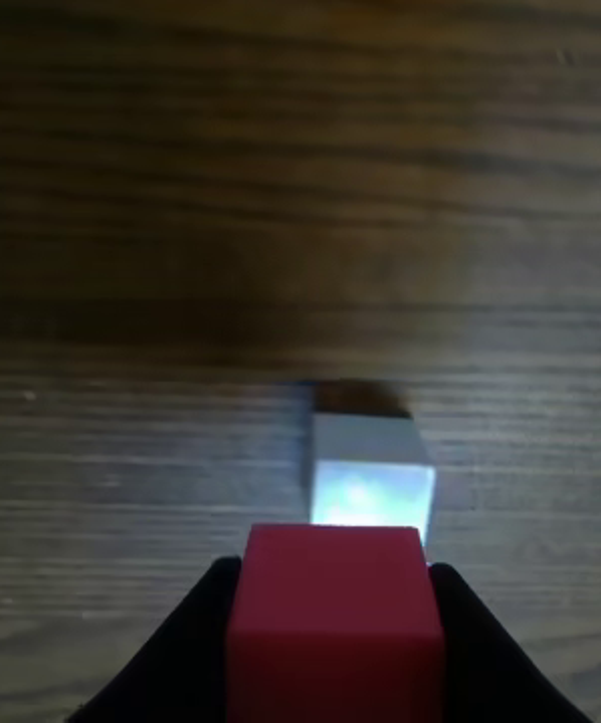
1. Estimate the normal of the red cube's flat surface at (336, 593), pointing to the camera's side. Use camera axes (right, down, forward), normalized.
[0.03, -0.94, -0.33]
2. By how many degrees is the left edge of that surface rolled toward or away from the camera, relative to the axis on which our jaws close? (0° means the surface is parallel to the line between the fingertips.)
Toward the camera by 3 deg
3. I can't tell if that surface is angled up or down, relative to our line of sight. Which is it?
Up
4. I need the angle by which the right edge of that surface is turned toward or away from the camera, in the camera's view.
Away from the camera by 5 deg
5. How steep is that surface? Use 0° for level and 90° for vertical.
88 deg
